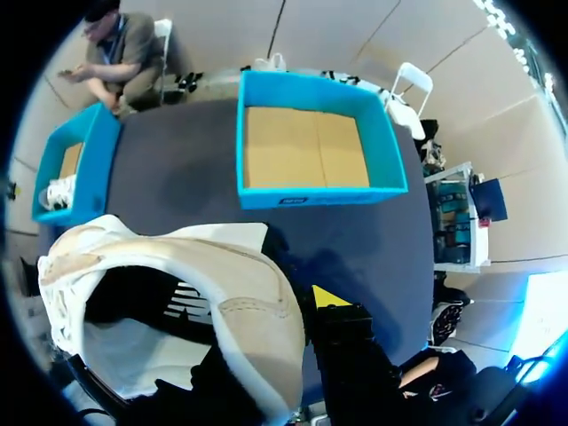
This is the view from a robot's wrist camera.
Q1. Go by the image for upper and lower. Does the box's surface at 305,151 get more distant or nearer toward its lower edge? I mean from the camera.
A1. nearer

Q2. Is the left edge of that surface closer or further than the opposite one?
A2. closer

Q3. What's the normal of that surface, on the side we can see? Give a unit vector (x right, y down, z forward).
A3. [0.21, -0.15, -0.97]

